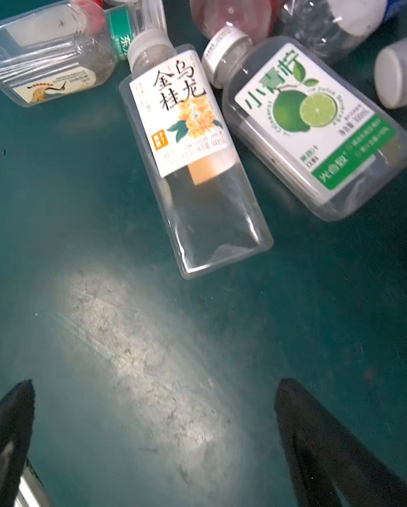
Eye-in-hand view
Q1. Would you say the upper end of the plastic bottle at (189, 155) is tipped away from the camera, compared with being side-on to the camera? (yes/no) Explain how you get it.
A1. Ends: upper (142, 32); lower (230, 263)
Axis, lower to upper (right, down, forward): (-0.36, -0.93, 0.08)
Result: yes

